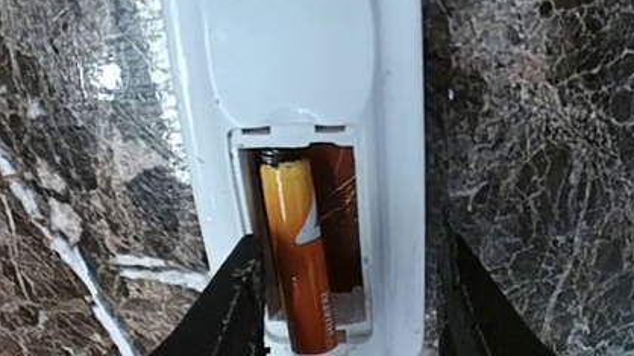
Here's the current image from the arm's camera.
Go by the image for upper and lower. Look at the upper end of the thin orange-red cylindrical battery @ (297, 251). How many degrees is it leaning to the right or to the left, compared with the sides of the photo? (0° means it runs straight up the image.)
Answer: to the left by 9°
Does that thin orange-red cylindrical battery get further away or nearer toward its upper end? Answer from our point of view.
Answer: nearer
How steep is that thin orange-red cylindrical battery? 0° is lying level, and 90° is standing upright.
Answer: 8°
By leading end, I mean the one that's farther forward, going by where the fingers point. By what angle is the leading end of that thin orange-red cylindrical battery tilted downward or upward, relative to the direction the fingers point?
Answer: upward by 66°
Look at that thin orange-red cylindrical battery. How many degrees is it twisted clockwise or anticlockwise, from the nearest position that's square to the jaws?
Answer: anticlockwise by 6°
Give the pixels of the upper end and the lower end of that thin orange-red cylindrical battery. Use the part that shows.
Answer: (282, 148) and (316, 355)
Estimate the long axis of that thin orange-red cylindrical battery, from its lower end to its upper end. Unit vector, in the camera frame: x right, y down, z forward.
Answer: [-0.11, -0.92, -0.37]
